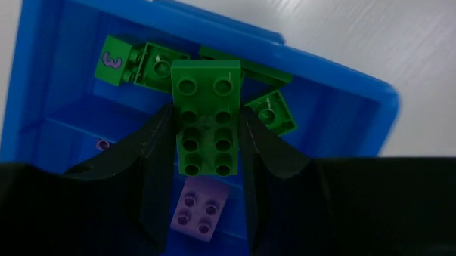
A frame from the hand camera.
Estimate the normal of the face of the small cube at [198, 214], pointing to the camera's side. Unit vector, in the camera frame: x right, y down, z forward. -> [-0.13, 0.34, -0.93]
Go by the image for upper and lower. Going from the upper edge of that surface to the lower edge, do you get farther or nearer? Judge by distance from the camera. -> Farther
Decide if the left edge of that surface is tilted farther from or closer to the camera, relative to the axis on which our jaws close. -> Farther
